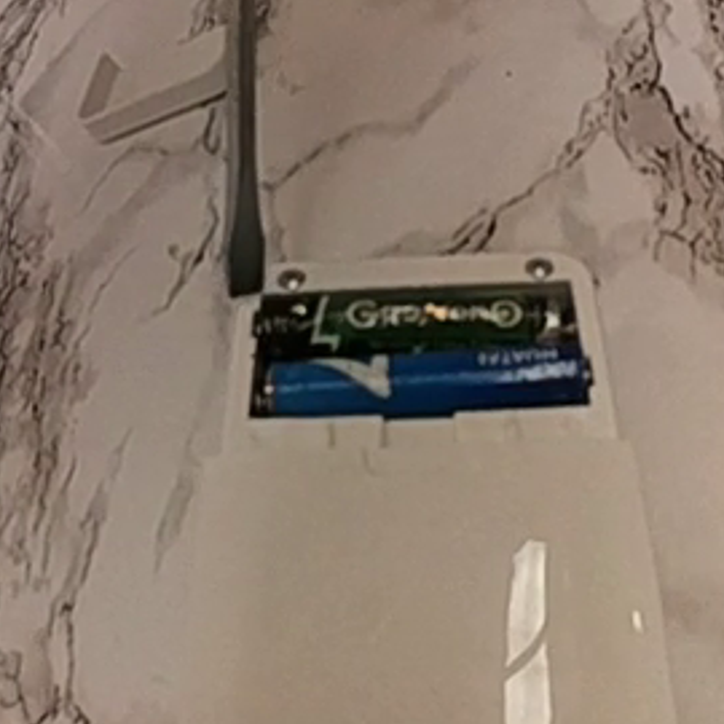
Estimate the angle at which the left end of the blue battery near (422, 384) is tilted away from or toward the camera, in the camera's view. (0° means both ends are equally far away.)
Away from the camera by 1 degree
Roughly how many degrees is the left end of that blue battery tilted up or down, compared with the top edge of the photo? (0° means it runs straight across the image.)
Down by 4 degrees
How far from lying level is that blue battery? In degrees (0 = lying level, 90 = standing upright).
21 degrees
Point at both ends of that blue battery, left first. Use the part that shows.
(254, 394) and (589, 373)
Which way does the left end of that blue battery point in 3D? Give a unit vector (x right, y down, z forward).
x=-1.00, y=0.06, z=0.07
